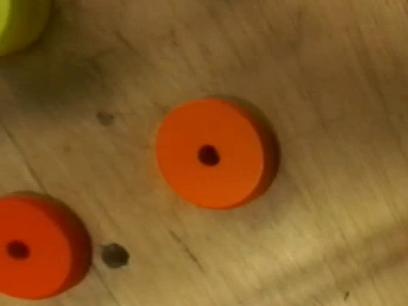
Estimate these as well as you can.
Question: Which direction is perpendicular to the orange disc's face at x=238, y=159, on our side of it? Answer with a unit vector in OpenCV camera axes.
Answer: (-0.43, 0.08, -0.90)

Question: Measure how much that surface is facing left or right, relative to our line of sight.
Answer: 23 degrees left

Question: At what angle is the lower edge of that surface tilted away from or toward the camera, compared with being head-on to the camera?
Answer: 6 degrees away

